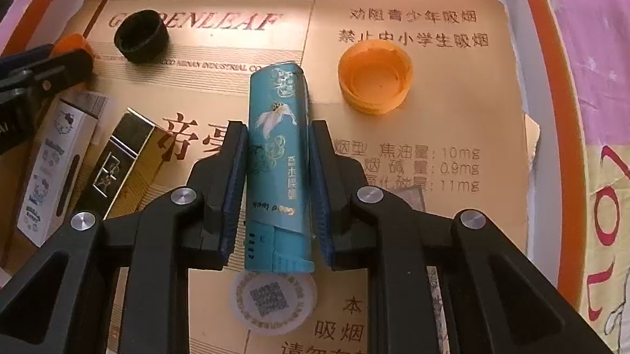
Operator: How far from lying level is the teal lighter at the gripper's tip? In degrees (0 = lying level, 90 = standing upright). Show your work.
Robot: Ends: lower (275, 272); upper (280, 61)
Axis, upper to lower (right, down, forward): [0.03, 0.97, -0.26]
Up: [-0.08, -0.24, -0.97]
Result: 1 deg
